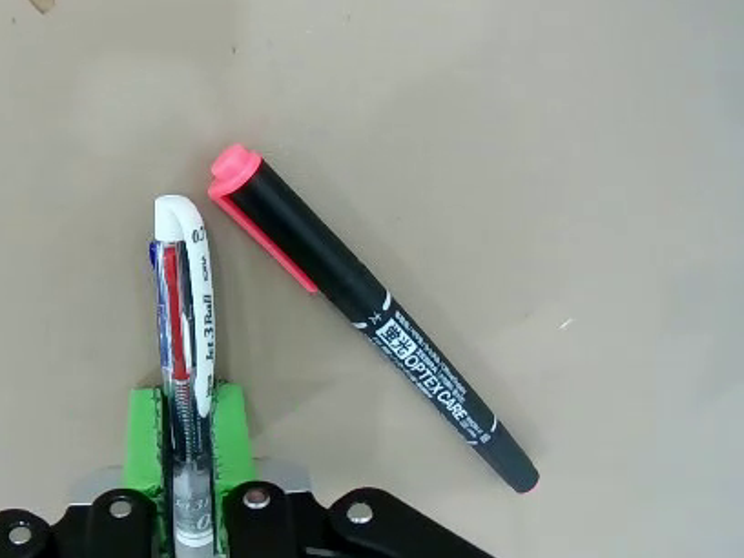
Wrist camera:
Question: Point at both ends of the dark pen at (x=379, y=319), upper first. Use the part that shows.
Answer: (x=217, y=157) and (x=533, y=486)

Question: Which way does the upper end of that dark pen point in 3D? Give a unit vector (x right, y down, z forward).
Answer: x=-0.61, y=-0.64, z=-0.47

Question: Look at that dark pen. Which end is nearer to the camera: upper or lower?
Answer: Upper.

